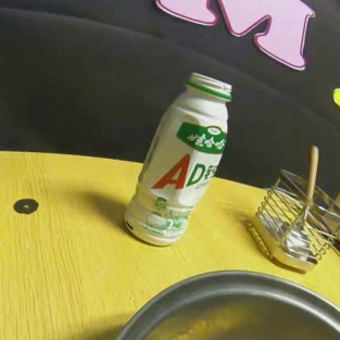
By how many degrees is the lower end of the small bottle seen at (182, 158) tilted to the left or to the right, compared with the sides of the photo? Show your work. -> Ends: lower (148, 241); upper (208, 77)
Result: left by 20 degrees
